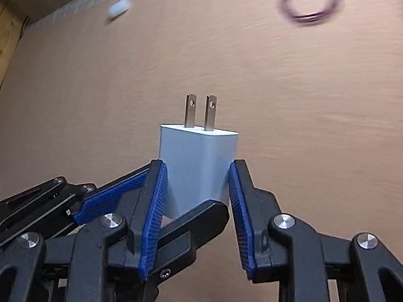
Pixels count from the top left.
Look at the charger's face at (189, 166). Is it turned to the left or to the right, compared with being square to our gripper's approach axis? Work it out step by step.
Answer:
Normal (right, down, forward): x=-0.47, y=-0.07, z=-0.88
Fingers: x=-0.02, y=-0.44, z=0.90
Result: left
